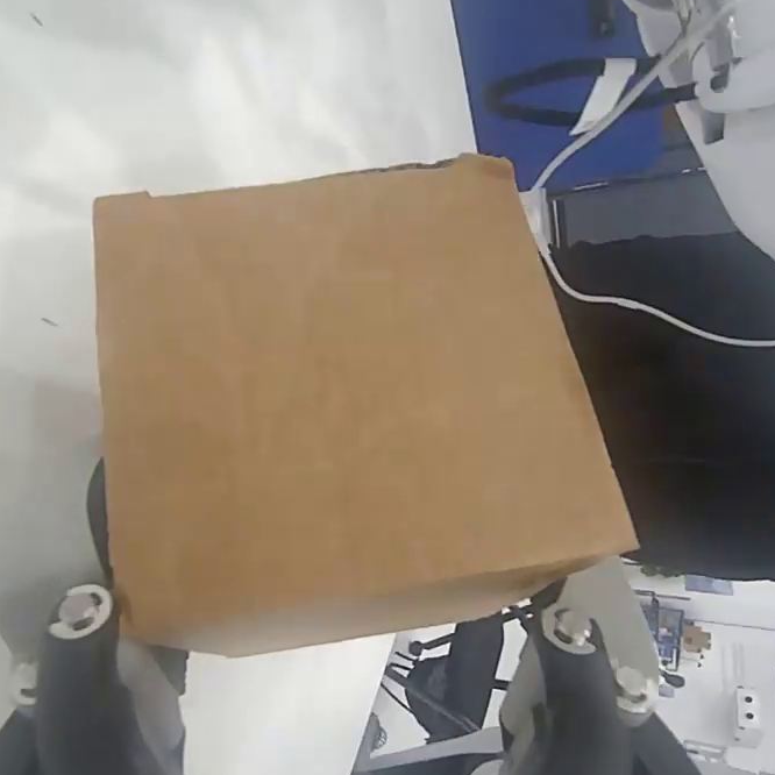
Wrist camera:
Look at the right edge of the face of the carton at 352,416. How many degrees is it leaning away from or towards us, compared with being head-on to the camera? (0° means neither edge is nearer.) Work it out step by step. Normal (right, down, forward): x=0.06, y=-0.46, z=-0.89
Result: 0°
